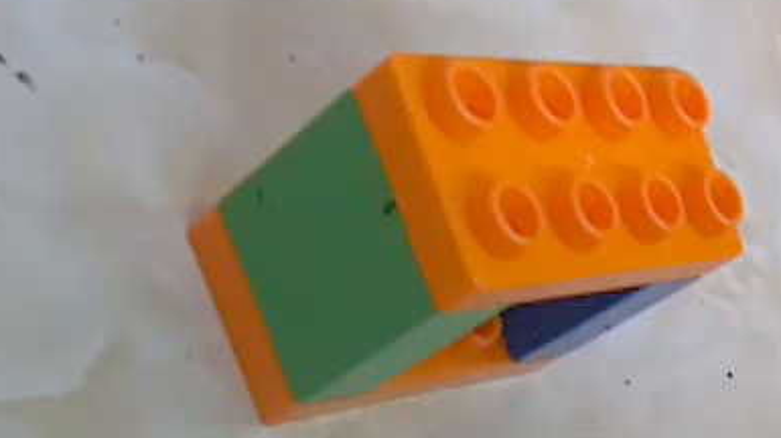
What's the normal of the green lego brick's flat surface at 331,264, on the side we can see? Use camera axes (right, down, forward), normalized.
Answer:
[-0.77, 0.10, -0.63]
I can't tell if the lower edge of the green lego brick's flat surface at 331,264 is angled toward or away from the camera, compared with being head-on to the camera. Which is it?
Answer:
away from the camera
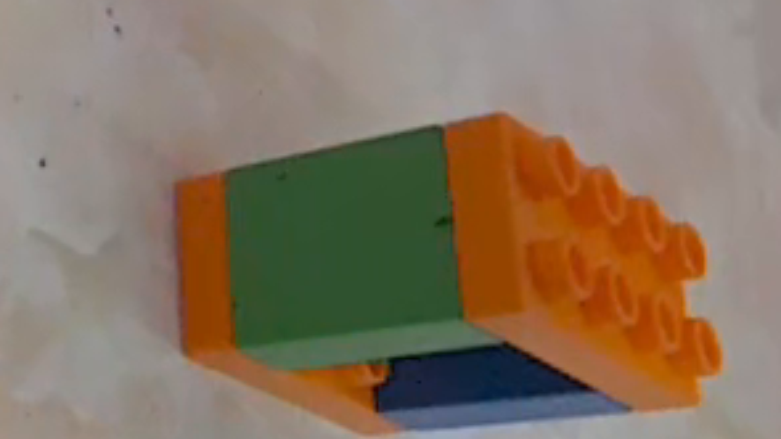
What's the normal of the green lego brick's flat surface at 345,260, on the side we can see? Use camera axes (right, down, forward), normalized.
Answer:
[-0.47, -0.26, -0.84]
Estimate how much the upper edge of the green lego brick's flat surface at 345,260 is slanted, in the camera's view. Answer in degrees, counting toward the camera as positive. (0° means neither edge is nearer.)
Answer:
-17
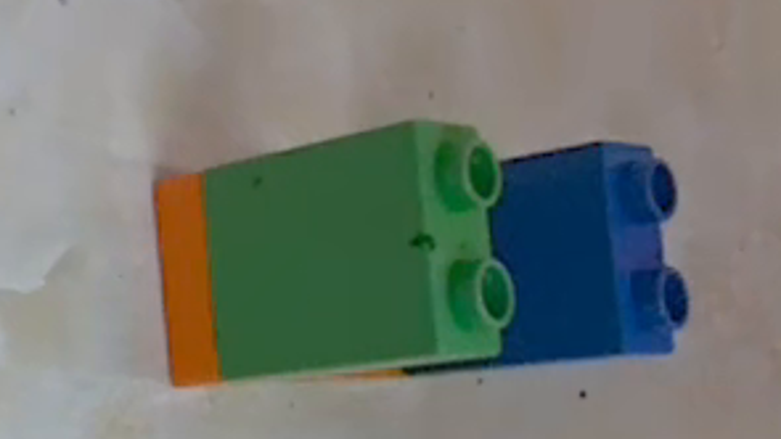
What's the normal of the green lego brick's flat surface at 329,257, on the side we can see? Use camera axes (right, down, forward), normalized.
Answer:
[-0.58, 0.00, -0.81]
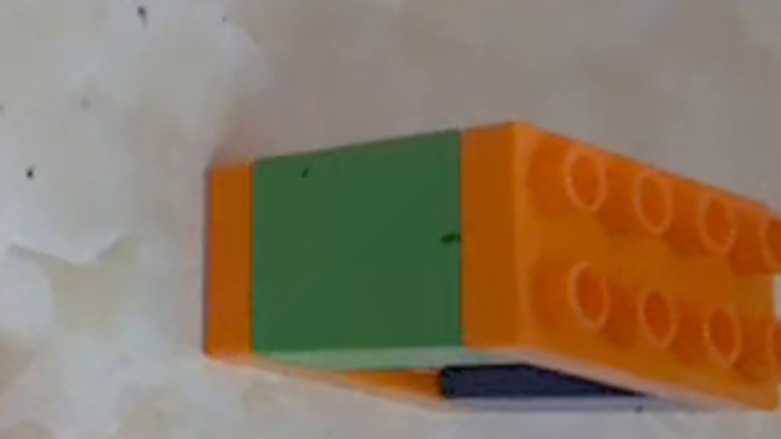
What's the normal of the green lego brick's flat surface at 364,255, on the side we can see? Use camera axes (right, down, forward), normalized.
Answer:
[-0.62, -0.18, -0.77]
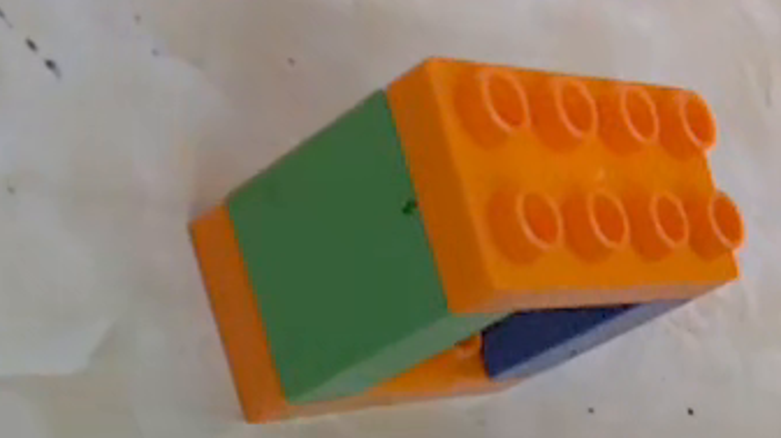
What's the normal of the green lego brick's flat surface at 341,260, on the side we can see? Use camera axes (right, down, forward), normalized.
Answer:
[-0.72, 0.03, -0.69]
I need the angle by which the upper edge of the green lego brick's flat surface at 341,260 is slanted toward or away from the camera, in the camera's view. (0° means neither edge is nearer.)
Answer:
toward the camera by 4°
